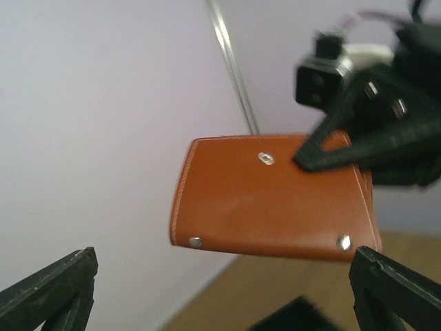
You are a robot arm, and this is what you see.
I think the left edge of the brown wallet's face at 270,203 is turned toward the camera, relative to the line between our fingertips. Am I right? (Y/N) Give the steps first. Normal (right, down, forward): (-0.18, -0.59, -0.79)
Line between the fingertips: (1.00, -0.01, 0.00)
Result: N
